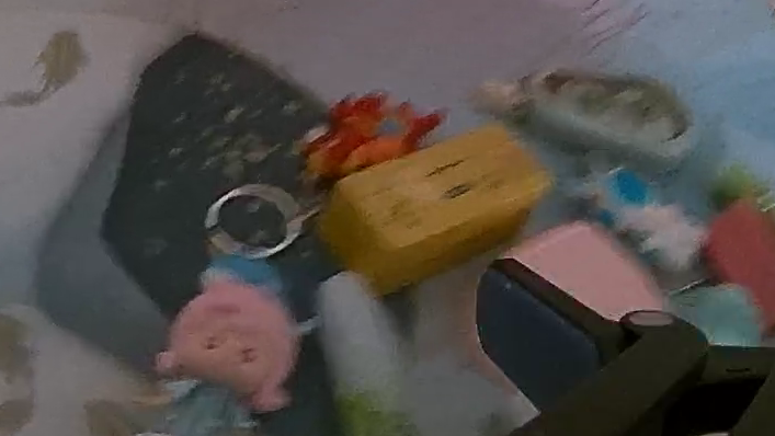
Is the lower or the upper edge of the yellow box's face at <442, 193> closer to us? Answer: the lower edge
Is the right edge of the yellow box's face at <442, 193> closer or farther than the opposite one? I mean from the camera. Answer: farther
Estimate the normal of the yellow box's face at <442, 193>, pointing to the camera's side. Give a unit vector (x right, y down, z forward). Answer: [0.28, -0.58, -0.77]
